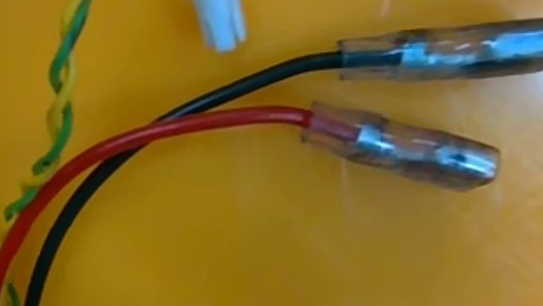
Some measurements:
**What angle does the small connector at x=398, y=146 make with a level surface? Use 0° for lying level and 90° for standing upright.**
7°

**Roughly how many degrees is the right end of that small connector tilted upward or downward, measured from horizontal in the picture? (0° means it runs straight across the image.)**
Down by 16°

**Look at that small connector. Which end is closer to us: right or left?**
Left

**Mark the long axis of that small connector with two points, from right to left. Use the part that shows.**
x=496, y=174 and x=307, y=121

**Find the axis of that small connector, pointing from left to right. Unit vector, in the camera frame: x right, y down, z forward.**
[0.95, 0.28, 0.13]

